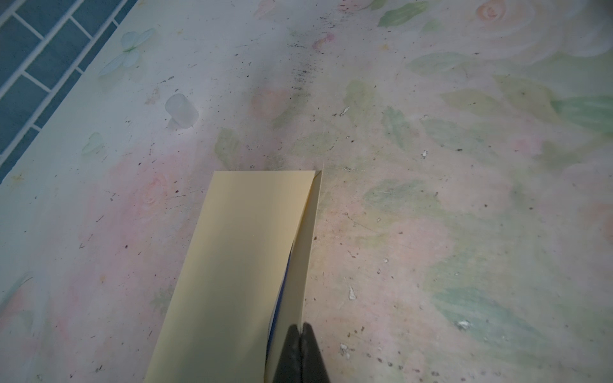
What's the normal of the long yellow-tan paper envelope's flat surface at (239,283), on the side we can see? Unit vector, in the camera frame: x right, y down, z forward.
x=-0.24, y=-0.43, z=-0.87
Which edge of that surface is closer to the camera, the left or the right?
right
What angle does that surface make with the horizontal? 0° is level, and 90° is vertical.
1 deg
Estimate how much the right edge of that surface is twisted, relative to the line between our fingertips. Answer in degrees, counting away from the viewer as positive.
-16
